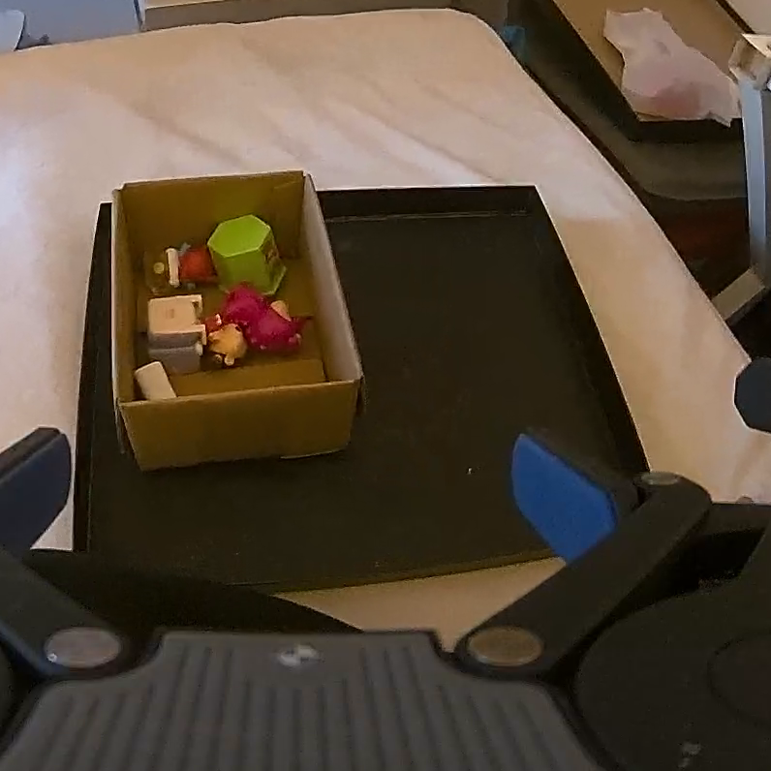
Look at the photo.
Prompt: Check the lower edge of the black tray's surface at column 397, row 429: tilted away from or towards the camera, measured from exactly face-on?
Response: towards

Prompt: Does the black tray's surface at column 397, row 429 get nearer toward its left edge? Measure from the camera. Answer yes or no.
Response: yes

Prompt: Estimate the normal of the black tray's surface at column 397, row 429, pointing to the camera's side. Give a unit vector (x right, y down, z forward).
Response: (0.15, -0.55, -0.82)

